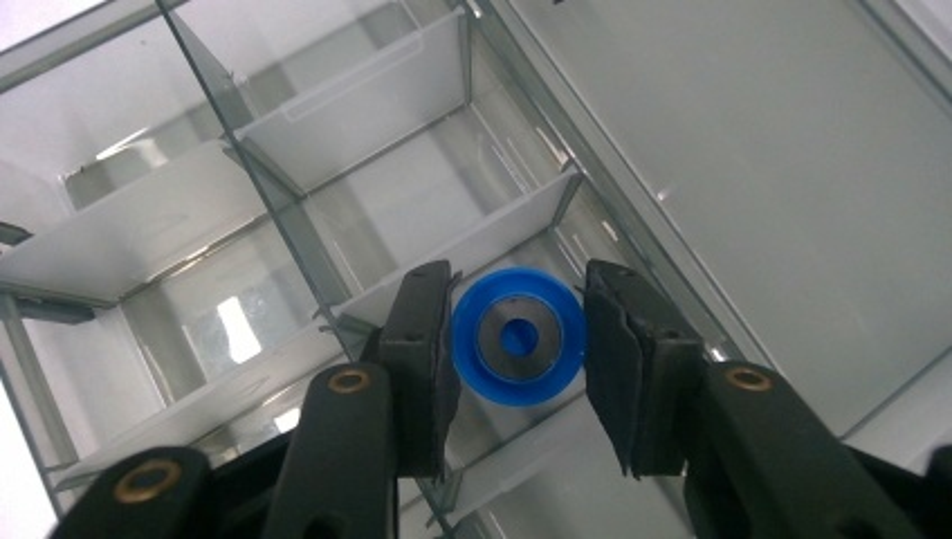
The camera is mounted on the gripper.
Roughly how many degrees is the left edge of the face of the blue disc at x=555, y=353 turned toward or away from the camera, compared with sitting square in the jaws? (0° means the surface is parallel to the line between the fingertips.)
away from the camera by 3°
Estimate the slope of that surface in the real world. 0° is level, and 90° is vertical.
12°
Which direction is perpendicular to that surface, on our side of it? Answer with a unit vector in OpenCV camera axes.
x=-0.05, y=0.01, z=-1.00
